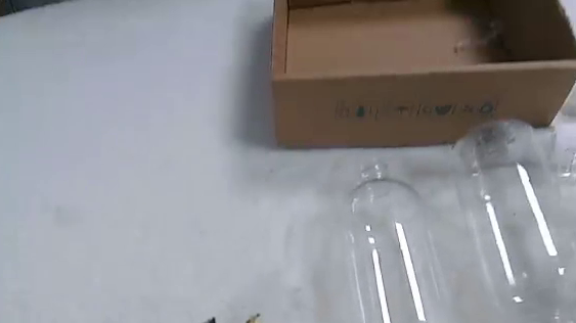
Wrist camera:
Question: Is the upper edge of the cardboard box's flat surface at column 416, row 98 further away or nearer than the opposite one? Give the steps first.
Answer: Normal (right, down, forward): (-0.01, 0.74, -0.67)
Result: nearer

